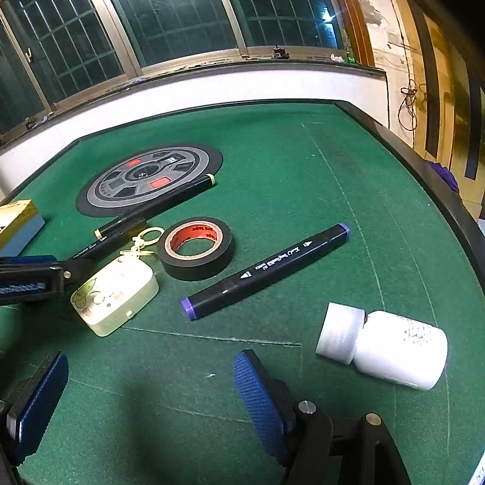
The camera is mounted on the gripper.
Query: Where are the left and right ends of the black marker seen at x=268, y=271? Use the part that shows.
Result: x=185, y=312 and x=348, y=227
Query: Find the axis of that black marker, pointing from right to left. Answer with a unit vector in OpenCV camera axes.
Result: (-0.85, 0.40, -0.33)
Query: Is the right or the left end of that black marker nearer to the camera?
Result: the left end
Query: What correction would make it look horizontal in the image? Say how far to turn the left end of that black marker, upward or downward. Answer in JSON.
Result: {"turn": "up", "degrees": 28}
